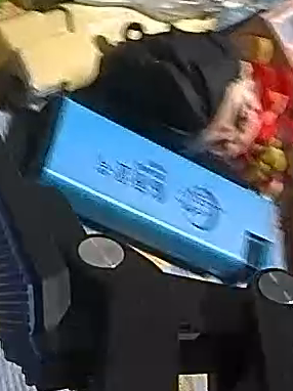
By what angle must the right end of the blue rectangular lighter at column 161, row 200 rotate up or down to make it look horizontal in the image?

Turn it up by 28 degrees.

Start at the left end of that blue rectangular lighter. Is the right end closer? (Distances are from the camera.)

Nope.

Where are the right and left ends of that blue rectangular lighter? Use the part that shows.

column 282, row 263 and column 37, row 135

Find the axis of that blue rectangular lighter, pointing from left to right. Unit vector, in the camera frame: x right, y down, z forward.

(0.78, 0.42, 0.47)

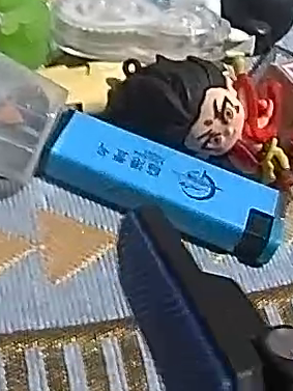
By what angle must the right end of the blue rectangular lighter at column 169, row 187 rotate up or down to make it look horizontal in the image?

Turn it up by 23 degrees.

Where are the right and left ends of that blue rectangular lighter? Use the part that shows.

column 284, row 234 and column 53, row 137

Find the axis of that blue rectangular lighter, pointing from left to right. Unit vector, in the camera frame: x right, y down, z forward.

(0.92, 0.40, -0.02)

